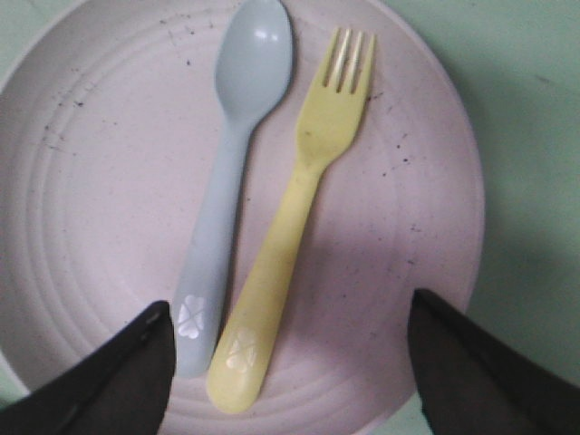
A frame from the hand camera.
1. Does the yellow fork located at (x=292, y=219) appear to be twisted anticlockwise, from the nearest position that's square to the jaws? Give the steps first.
Ends: upper (x=361, y=32); lower (x=221, y=410)
Axis, lower to upper (right, down, forward): (0.35, -0.94, 0.06)
Fingers: (0.00, -0.37, 0.93)
Result: nope
